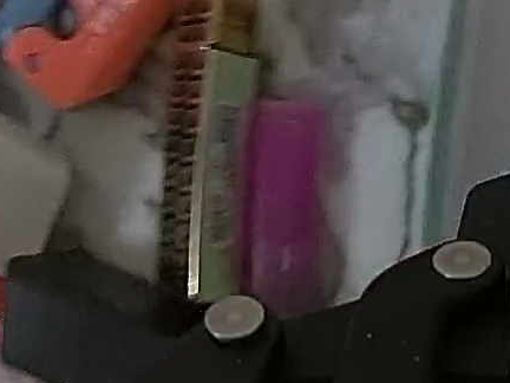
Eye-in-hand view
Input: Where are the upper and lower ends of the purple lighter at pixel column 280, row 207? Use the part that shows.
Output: column 286, row 99 and column 279, row 315
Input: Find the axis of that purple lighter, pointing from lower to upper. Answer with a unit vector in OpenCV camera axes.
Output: [0.07, -1.00, -0.05]
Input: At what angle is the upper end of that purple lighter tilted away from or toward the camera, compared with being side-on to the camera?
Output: toward the camera by 4°
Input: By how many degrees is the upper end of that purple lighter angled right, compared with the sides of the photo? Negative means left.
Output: 2
